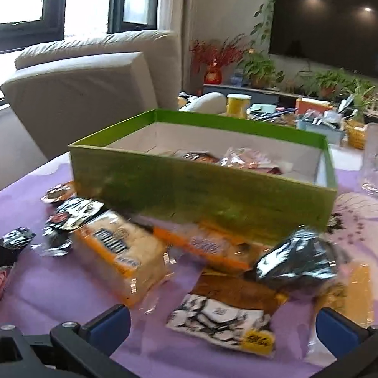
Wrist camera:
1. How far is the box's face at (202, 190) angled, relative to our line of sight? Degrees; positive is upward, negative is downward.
-25
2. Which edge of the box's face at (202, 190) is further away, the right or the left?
Left
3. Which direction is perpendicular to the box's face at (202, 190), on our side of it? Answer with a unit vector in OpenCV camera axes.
(-0.37, 0.40, -0.84)
